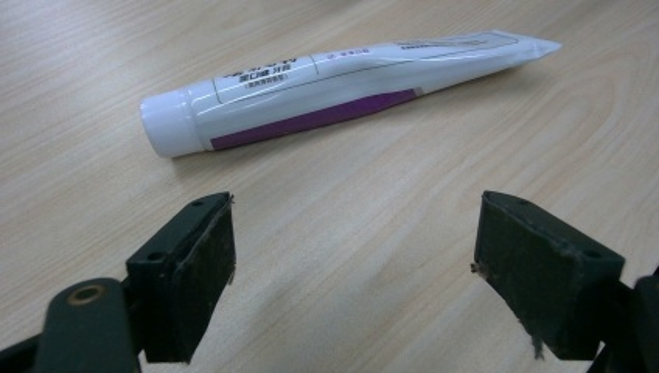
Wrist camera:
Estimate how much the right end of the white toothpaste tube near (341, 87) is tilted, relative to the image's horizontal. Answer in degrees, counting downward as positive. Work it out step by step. Ends: right (559, 33); left (148, 136)
Result: -14
